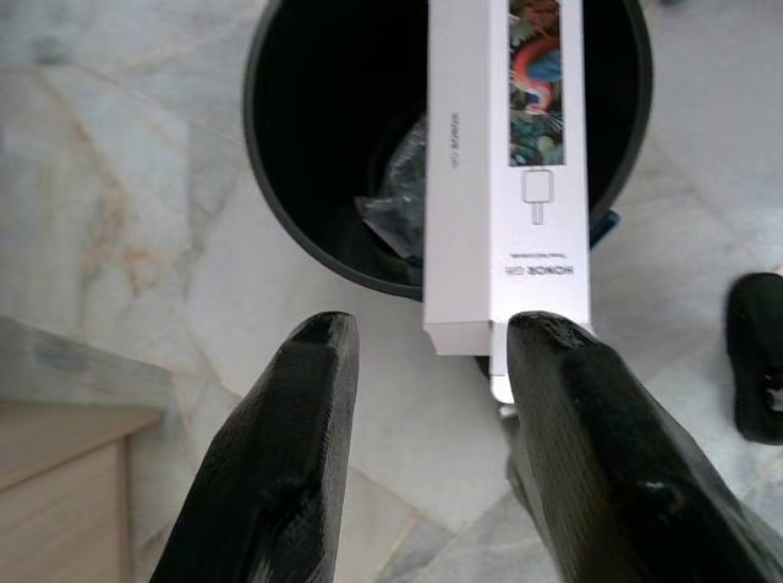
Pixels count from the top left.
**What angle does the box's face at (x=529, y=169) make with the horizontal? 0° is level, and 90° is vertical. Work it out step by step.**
Normal (right, down, forward): [-0.28, -0.10, -0.96]
Up: [-0.19, -0.02, -0.98]
Result: 7 deg

